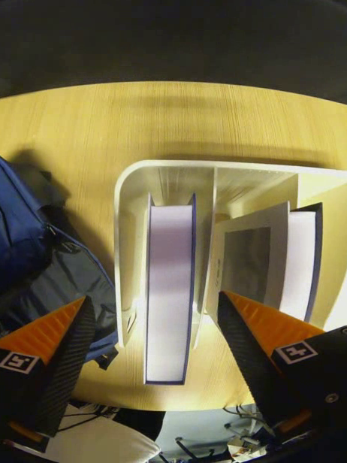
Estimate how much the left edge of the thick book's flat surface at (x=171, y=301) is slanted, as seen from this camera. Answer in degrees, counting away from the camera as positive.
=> -1
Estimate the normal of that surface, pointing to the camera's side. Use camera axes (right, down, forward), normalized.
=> (0.03, 0.01, -1.00)
